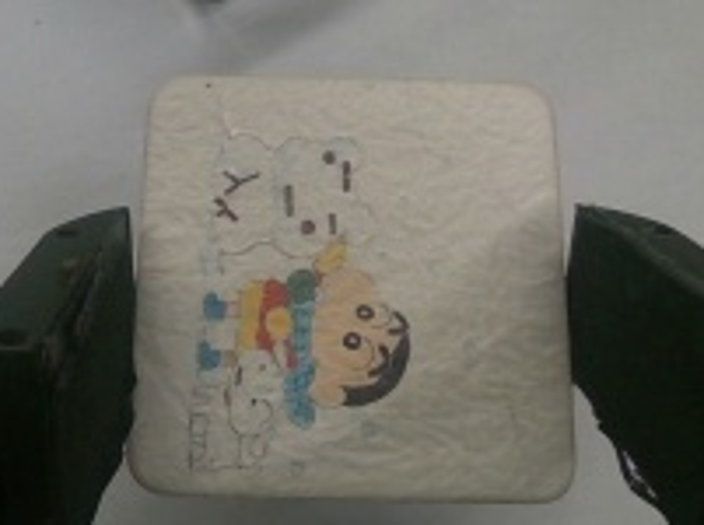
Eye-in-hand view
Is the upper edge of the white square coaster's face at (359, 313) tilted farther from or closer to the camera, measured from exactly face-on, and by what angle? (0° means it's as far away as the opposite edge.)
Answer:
farther by 10 degrees
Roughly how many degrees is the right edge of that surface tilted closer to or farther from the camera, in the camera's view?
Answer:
farther by 6 degrees
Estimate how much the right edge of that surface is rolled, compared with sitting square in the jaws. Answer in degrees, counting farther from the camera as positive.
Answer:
0
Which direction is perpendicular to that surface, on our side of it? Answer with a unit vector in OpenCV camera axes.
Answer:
x=0.09, y=-0.24, z=-0.97
